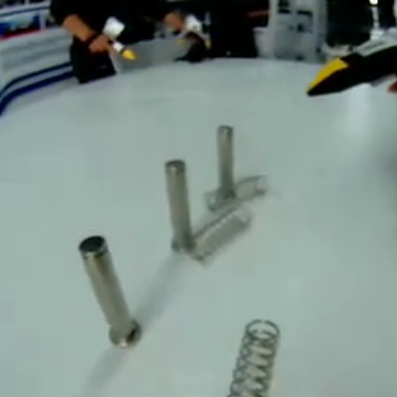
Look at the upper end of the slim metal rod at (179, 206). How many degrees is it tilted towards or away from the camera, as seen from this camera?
Towards by 31 degrees.
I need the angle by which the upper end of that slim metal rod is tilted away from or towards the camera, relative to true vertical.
0 degrees.
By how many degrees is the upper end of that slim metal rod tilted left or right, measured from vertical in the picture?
Left by 6 degrees.
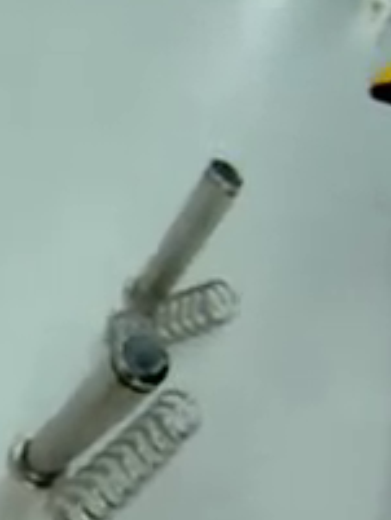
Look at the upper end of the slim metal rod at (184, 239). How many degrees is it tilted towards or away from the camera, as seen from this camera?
Towards by 37 degrees.
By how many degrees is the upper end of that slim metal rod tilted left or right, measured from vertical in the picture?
Right by 34 degrees.
